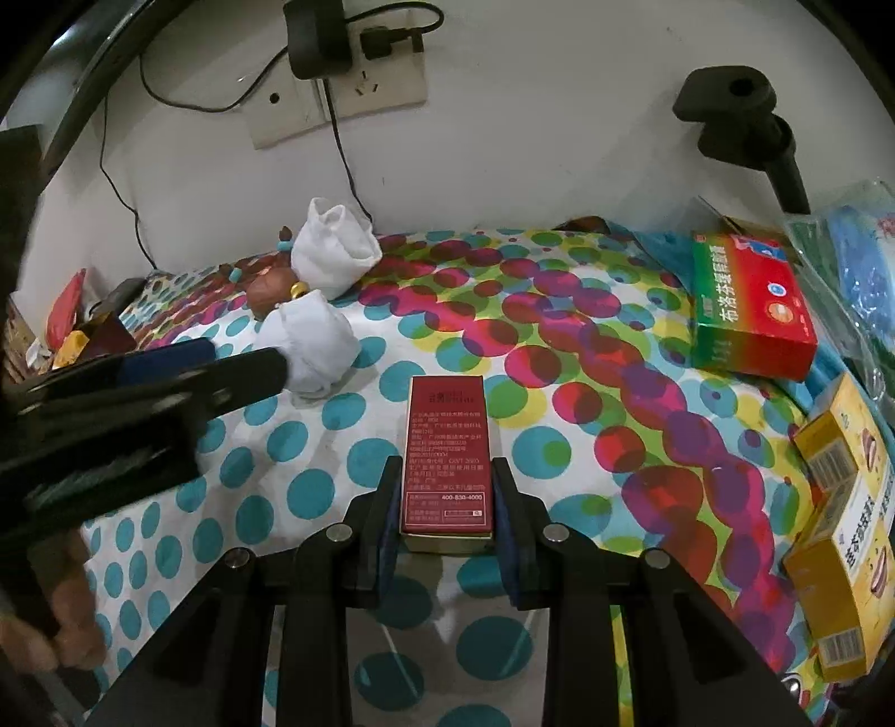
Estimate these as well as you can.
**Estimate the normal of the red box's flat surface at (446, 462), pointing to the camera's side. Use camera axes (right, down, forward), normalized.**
[-0.01, -0.67, -0.74]

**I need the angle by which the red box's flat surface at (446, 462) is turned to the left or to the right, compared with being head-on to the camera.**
1 deg left

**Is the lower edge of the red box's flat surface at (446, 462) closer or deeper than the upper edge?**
Closer

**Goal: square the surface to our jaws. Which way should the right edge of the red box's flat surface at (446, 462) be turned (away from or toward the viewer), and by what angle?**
Turn it 1 deg away from the viewer

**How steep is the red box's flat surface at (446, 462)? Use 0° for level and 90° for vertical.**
8 deg

